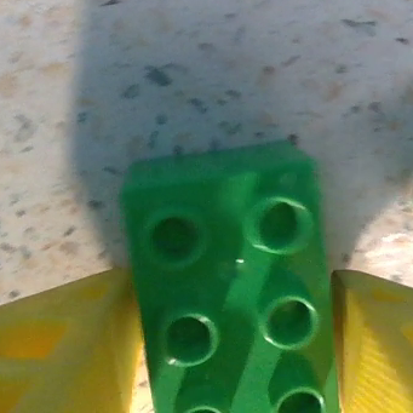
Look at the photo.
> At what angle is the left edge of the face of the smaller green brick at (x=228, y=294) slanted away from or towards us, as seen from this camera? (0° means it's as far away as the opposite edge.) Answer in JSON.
{"direction": "towards", "degrees": 5}
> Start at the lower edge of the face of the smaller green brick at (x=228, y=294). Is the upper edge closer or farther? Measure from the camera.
closer
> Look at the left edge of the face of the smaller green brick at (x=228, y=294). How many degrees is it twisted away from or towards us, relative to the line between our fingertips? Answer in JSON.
{"direction": "towards", "degrees": 6}
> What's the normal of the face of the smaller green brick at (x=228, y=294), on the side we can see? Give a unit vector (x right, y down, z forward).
[0.04, 0.28, -0.96]
